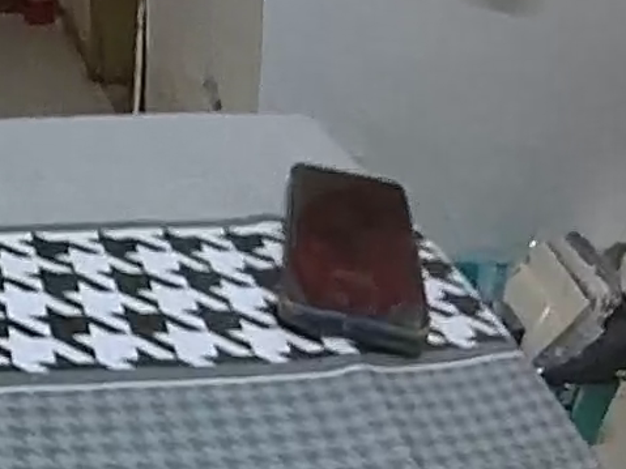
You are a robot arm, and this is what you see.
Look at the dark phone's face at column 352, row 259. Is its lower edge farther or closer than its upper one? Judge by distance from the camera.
Closer.
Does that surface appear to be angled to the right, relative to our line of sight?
Yes.
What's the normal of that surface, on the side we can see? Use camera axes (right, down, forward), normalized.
(0.18, -0.87, -0.46)
